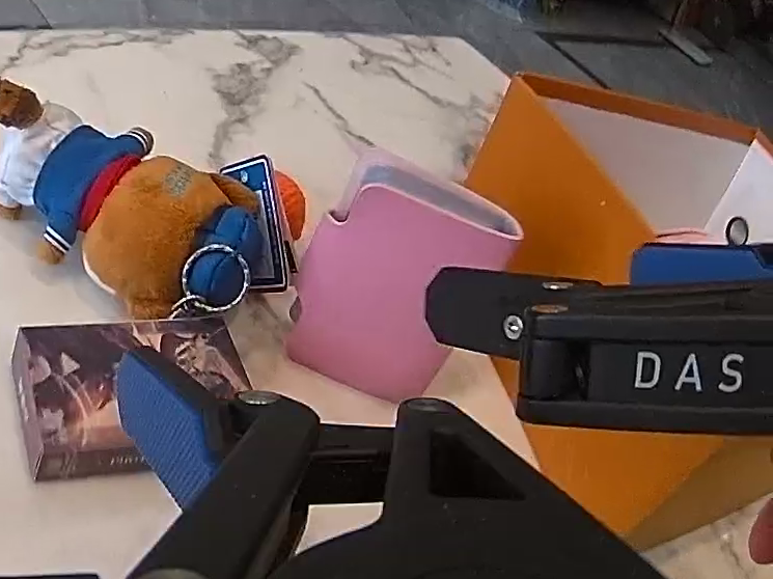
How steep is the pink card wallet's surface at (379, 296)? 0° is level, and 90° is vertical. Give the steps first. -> Normal (right, down, forward): [-0.13, 0.58, -0.80]
Up: [0.41, -0.70, -0.59]
Result: 89°
